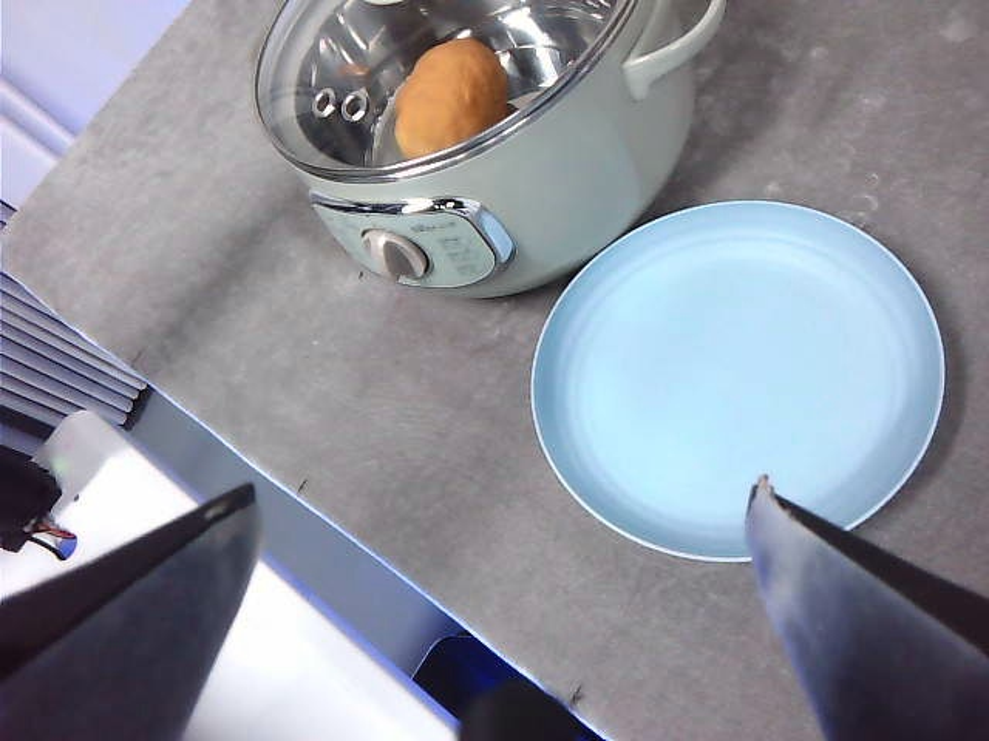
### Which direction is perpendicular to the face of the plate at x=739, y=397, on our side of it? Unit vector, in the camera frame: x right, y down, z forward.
(-0.38, -0.41, -0.83)

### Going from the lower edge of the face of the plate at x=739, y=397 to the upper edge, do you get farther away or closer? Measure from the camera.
Farther away

